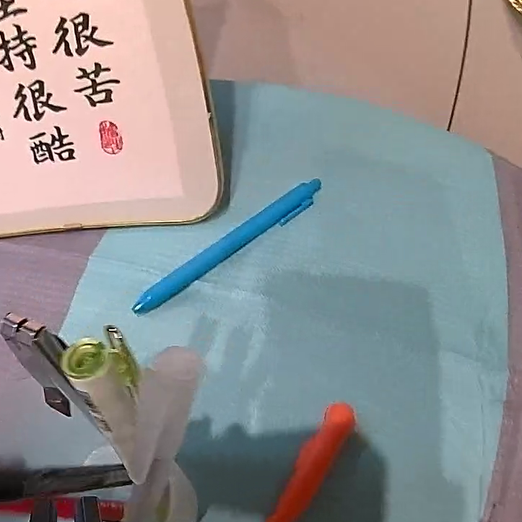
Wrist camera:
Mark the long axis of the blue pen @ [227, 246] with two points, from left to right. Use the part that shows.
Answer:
[133, 311] and [322, 183]
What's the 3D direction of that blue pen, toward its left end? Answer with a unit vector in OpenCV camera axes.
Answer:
[-0.76, 0.53, -0.38]
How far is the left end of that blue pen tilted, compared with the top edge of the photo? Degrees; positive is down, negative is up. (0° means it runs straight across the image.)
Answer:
34
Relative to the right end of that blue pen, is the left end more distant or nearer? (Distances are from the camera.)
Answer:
Nearer.
